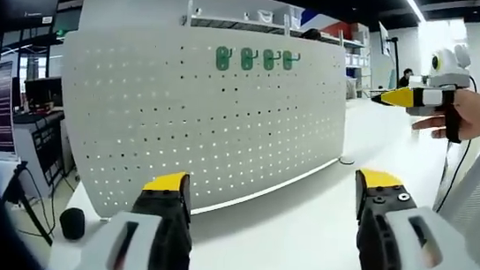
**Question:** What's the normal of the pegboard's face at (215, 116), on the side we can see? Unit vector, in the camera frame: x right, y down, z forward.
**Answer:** [0.42, 0.26, -0.87]

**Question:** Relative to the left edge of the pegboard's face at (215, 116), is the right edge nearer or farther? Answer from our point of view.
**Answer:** Farther.

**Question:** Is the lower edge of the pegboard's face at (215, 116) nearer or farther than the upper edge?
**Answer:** Farther.

